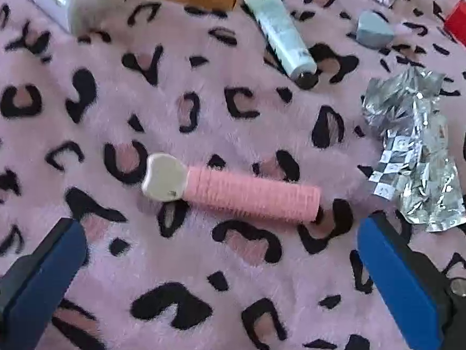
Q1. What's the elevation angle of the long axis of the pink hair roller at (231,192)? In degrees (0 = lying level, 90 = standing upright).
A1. 1°

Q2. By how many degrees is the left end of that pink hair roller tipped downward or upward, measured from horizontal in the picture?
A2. 12° up

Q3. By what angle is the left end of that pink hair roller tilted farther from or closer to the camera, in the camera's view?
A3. 7° closer

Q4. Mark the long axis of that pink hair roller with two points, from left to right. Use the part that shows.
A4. (144,173) and (319,208)

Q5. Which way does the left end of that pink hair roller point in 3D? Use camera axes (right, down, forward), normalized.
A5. x=-0.97, y=-0.21, z=-0.11

